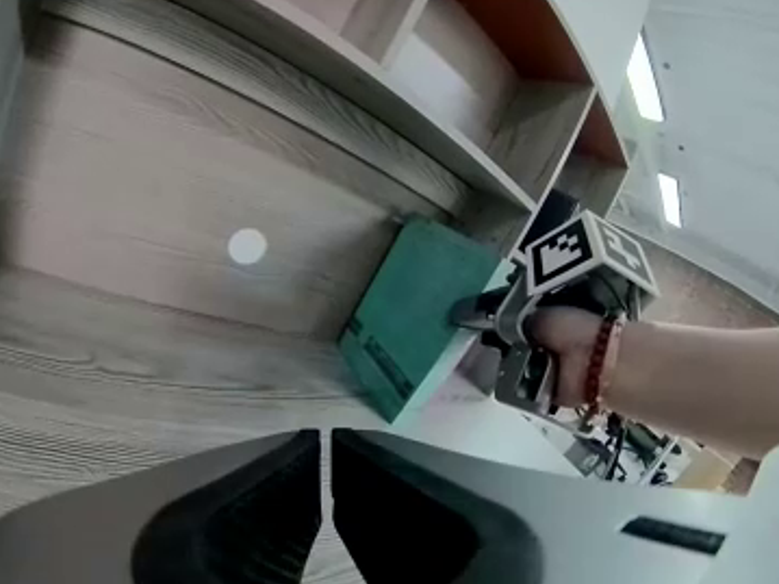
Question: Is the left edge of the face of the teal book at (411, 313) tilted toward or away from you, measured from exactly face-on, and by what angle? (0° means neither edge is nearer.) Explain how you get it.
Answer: Normal (right, down, forward): x=-0.70, y=-0.26, z=-0.67
Result: Away by 42°

